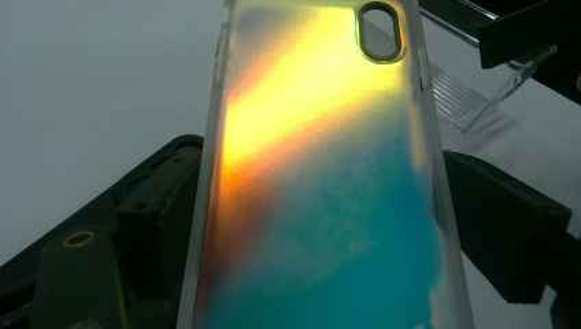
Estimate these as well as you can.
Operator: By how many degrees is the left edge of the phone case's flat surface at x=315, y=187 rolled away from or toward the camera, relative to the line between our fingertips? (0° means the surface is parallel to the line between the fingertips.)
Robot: 0°
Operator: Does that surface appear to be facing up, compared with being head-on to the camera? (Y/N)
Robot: Y
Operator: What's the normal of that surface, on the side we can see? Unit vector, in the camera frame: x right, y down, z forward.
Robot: x=0.00, y=-0.26, z=-0.97
